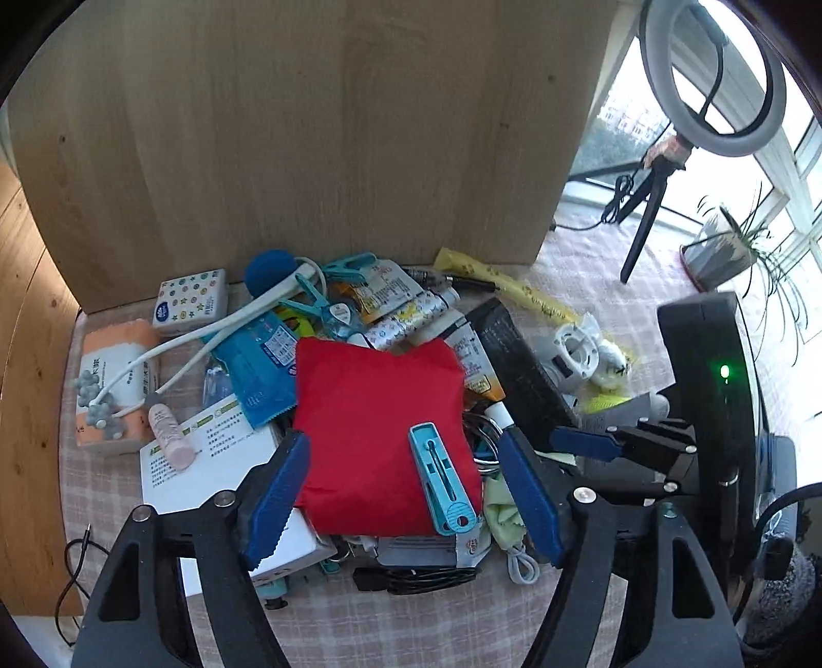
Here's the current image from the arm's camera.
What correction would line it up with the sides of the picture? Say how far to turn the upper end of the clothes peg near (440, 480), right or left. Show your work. Ends: upper (419, 423); lower (461, 536)
Result: turn it right by 20°
